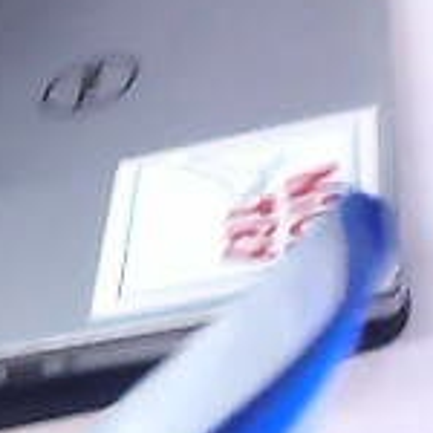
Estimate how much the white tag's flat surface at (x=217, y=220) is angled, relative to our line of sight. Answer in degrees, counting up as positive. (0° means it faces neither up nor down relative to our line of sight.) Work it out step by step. Normal (right, down, forward): x=-0.23, y=-0.80, z=-0.55
Result: 56
